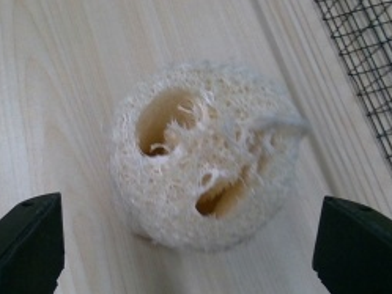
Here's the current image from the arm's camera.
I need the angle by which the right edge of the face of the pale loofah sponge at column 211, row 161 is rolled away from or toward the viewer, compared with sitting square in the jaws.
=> Toward by 7 deg.
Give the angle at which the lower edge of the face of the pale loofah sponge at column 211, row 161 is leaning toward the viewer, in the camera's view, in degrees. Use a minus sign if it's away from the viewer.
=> 8
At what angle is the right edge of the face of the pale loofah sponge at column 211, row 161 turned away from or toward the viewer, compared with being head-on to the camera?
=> Away by 3 deg.
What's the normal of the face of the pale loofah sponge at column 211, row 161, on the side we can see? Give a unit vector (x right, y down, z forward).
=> [0.00, -0.19, -0.98]
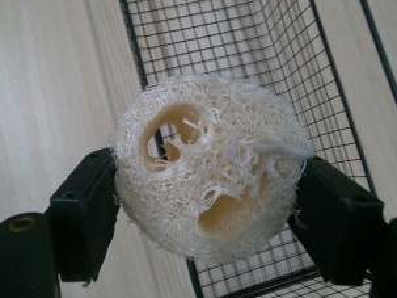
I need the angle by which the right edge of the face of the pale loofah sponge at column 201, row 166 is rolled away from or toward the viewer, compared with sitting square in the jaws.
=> Toward by 6 deg.
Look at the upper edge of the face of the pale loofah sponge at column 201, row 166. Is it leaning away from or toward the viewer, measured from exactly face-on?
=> Toward.
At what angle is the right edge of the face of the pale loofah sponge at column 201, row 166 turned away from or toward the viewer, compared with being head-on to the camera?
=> 0 deg.
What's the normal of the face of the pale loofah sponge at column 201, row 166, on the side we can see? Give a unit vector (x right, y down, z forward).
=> [-0.01, 0.10, -0.99]
